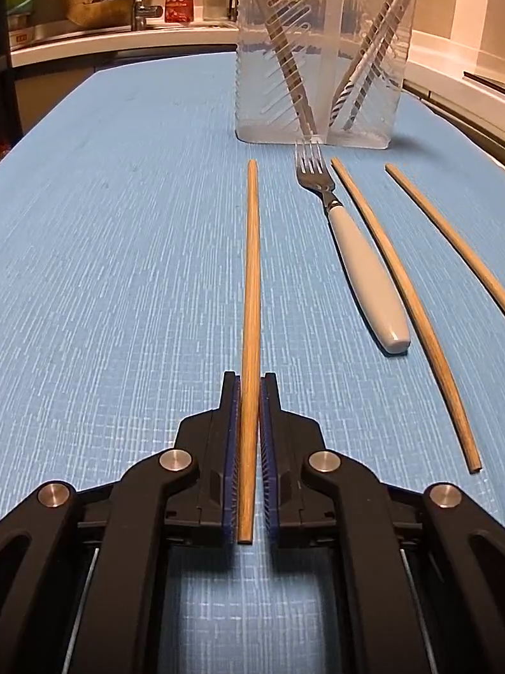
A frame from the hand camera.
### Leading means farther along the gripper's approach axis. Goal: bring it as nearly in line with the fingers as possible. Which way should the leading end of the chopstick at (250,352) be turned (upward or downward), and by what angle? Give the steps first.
Ends: upper (254,159); lower (246,543)
Axis, lower to upper (right, down, forward): x=0.01, y=-0.74, z=0.67
Fingers: x=-0.01, y=-0.39, z=0.92
Result: turn it down by 25 deg

